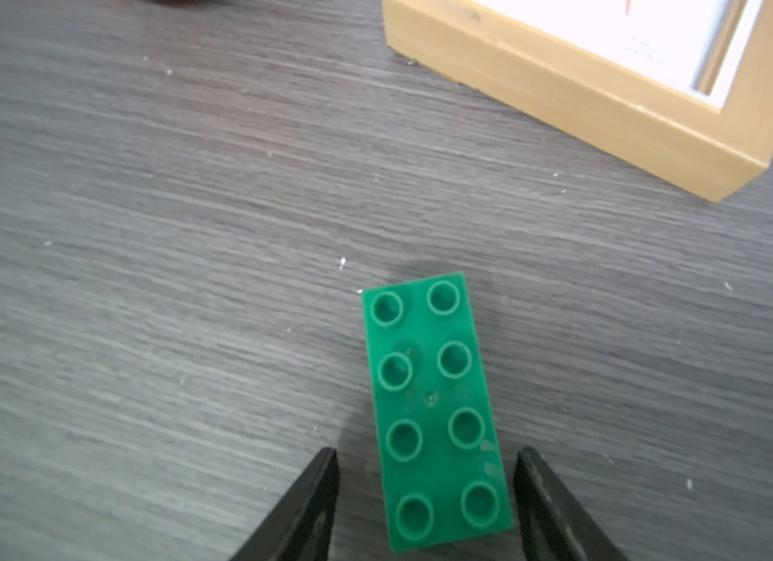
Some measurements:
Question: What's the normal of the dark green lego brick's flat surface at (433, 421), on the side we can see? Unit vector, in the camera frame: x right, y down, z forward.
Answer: [-0.16, -0.25, -0.95]

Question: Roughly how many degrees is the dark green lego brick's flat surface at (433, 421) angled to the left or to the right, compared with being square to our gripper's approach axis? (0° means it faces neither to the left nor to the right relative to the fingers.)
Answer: 1 deg left

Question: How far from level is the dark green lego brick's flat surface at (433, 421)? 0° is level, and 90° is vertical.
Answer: 1 deg

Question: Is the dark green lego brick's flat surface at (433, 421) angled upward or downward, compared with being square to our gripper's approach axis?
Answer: up

